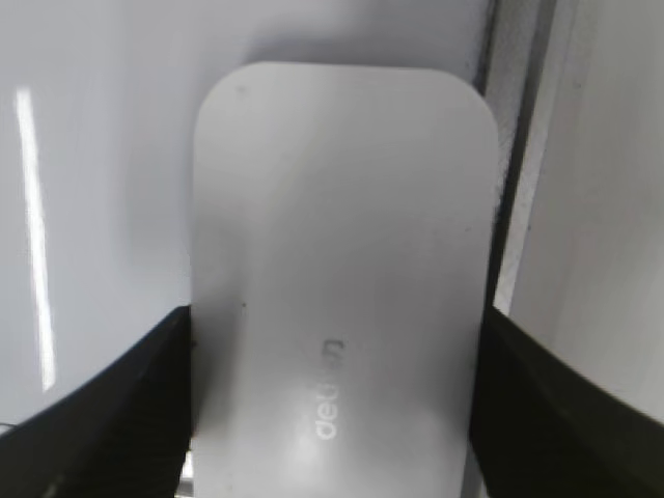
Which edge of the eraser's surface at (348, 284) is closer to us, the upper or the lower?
upper
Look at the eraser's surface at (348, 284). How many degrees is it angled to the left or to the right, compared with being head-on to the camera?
0 degrees
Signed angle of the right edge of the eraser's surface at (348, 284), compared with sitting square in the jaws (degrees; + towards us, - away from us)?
3
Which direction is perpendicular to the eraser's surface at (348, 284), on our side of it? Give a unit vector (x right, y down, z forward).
[-0.03, 0.15, -0.99]
